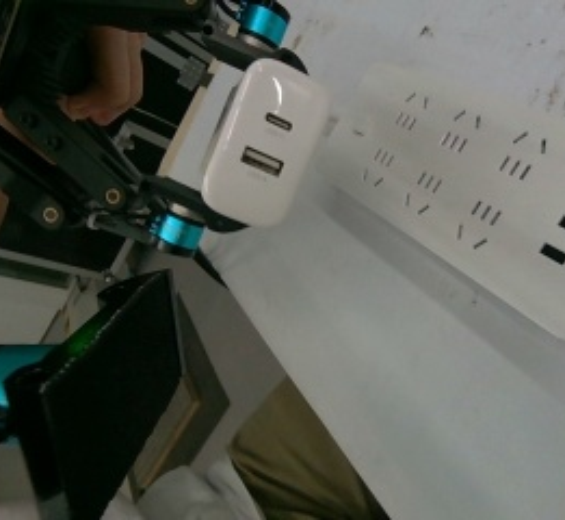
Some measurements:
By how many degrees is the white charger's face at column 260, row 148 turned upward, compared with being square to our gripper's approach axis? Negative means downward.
7
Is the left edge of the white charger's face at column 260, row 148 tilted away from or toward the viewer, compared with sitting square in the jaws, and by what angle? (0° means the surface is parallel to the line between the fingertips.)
Toward the viewer by 8°
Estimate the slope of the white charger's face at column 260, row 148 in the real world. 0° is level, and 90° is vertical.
59°
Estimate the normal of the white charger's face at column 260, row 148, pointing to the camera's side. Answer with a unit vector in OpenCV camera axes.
x=0.02, y=0.19, z=-0.98
